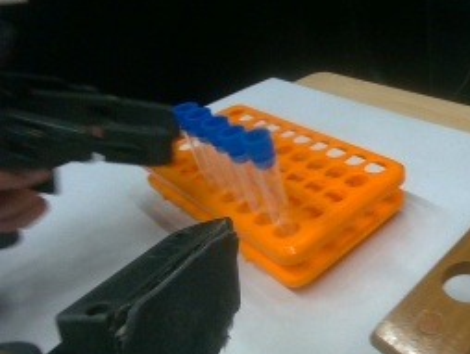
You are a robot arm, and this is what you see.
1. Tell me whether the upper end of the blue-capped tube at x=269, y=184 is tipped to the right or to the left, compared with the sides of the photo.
to the left
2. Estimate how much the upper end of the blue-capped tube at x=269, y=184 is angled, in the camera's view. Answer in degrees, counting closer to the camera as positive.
39
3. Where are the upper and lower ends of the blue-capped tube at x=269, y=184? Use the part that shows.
x=254, y=130 and x=284, y=236
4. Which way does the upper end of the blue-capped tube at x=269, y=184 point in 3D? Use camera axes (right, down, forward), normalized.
(-0.25, -0.76, -0.60)
